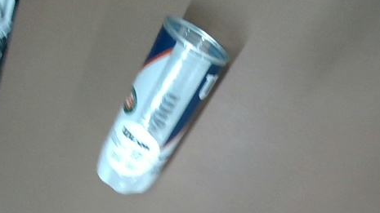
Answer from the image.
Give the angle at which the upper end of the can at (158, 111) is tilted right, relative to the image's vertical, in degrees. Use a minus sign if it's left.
27
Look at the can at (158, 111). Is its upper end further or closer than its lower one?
closer
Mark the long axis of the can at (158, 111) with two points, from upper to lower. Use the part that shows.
(201, 29) and (117, 191)
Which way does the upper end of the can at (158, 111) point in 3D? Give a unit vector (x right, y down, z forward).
x=0.46, y=-0.79, z=-0.40
